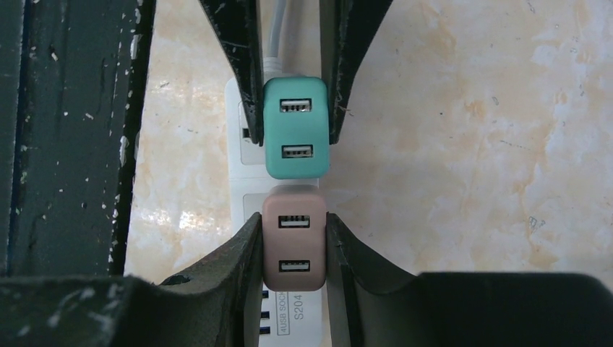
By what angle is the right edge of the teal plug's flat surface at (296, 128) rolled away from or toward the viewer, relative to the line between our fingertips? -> Away by 1 degree
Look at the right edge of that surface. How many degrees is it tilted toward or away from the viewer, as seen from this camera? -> 0 degrees
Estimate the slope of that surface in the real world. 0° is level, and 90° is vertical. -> 1 degree
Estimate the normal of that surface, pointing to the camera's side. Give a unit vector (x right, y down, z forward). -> [0.02, 0.10, -0.99]
